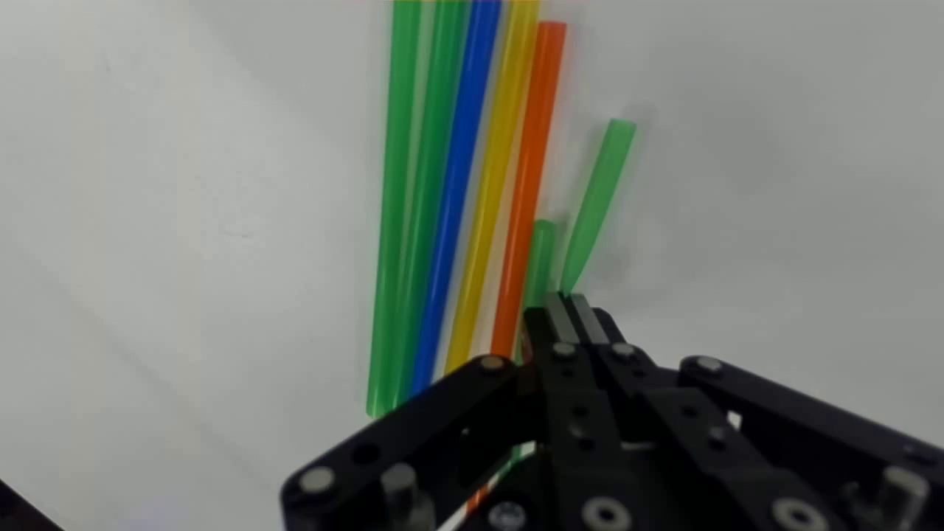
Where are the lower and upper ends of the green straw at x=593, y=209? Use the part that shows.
x=564, y=293 and x=624, y=120
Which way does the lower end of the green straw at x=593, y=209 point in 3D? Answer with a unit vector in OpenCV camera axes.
[-0.20, 0.86, 0.47]
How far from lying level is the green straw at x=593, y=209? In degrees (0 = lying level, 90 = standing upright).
0 degrees
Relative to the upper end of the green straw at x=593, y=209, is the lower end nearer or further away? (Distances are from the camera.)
further away
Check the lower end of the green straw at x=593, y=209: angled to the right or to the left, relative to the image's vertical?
to the left
